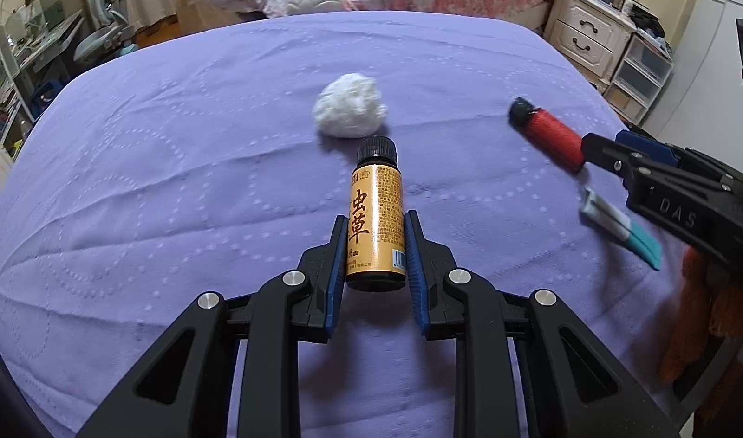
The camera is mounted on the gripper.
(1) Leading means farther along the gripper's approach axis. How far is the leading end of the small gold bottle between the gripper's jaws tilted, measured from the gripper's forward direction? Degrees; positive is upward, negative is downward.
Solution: 33
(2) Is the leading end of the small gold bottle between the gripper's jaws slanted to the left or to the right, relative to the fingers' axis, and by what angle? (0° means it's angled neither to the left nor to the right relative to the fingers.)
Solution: 2 degrees right
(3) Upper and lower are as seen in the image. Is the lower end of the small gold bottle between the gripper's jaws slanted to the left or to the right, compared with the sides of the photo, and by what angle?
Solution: 2 degrees left
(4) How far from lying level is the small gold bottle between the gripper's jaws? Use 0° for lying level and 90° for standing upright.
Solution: 1 degree
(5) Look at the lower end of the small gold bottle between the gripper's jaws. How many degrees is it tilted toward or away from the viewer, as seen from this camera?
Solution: 32 degrees toward
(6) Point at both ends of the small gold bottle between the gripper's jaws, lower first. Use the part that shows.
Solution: [373, 292] and [378, 135]
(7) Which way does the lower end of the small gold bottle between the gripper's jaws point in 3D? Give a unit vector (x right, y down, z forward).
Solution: [-0.04, 0.88, -0.48]
